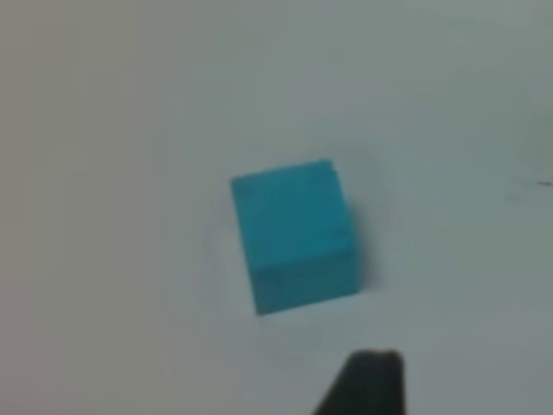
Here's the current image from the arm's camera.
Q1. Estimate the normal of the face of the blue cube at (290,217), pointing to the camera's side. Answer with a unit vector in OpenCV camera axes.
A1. (-0.05, -0.52, -0.85)

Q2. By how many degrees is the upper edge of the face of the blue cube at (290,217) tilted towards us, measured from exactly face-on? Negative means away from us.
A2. -31

